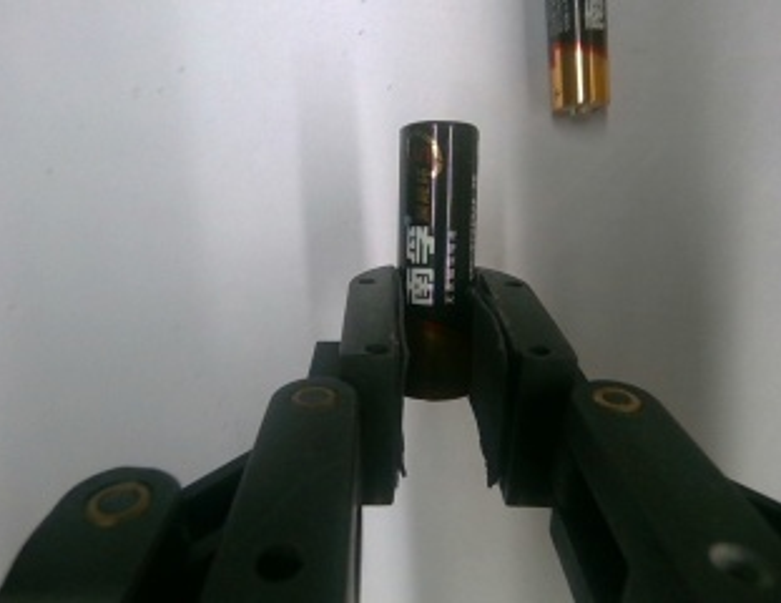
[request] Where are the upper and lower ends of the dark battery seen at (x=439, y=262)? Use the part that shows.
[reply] (x=438, y=121) and (x=439, y=398)
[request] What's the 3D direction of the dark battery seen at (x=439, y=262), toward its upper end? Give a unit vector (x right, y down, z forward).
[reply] (-0.03, -0.92, -0.38)
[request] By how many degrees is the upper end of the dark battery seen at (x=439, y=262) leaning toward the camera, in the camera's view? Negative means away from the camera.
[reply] 20
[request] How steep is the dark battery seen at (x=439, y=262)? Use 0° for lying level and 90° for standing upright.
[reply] 14 deg.
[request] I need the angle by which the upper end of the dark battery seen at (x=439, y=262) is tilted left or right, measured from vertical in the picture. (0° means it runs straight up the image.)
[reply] 0 deg.
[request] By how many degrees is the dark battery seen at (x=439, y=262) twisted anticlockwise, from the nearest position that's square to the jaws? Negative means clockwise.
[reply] 2
